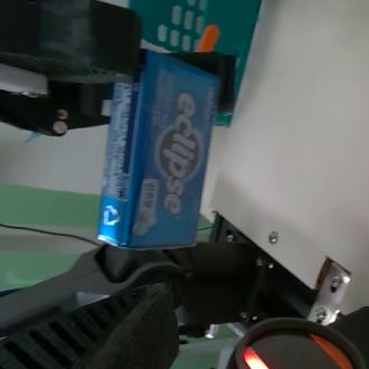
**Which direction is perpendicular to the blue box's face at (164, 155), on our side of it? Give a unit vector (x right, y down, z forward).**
(0.50, 0.17, -0.85)

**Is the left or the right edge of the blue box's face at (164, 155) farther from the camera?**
the right edge

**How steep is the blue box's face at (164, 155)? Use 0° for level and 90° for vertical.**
85 deg

